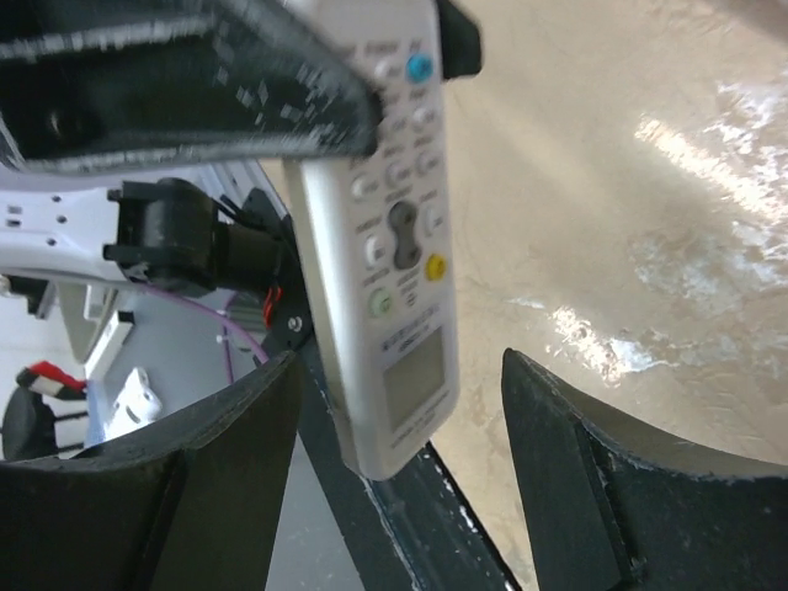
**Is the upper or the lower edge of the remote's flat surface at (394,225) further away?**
lower

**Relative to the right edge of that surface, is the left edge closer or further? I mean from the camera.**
closer

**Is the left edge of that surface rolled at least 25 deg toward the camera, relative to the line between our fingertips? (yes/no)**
yes

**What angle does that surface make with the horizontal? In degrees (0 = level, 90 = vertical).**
85 deg

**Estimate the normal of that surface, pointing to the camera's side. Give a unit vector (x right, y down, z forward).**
x=0.73, y=0.27, z=-0.63

